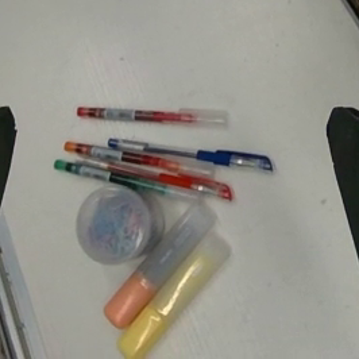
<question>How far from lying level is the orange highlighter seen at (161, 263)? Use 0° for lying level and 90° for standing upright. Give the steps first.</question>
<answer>Ends: upper (208, 208); lower (111, 322)
Axis, lower to upper (right, down, forward): (0.66, -0.75, 0.02)
Up: (-0.23, -0.06, -0.97)
Result: 7 degrees</answer>
